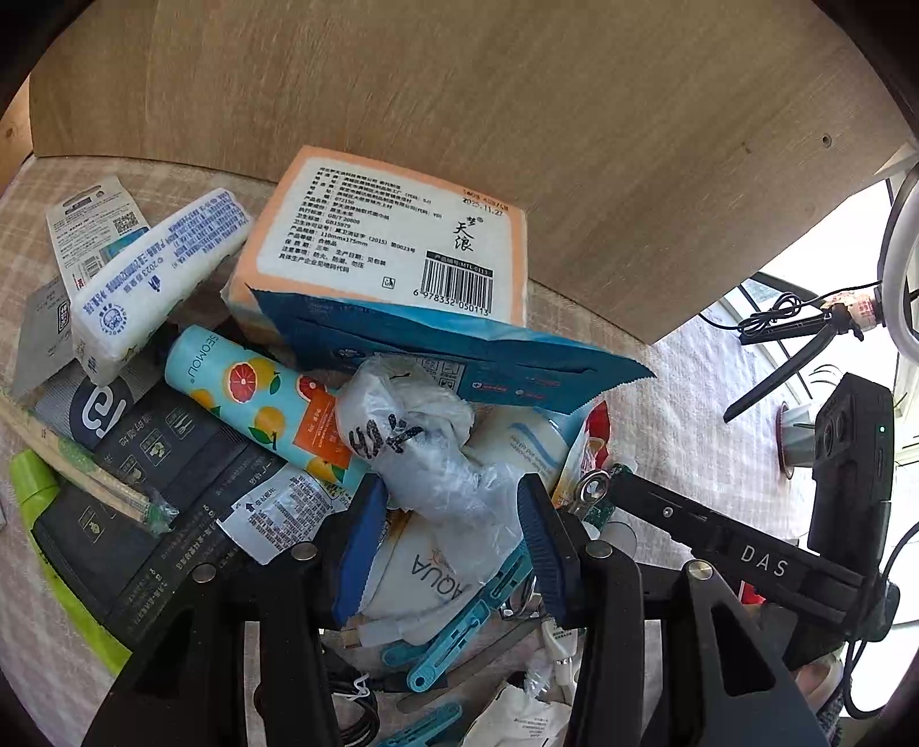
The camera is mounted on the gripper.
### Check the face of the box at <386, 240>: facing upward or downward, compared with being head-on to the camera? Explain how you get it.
Normal (right, down, forward): [0.41, -0.28, -0.87]
Result: upward

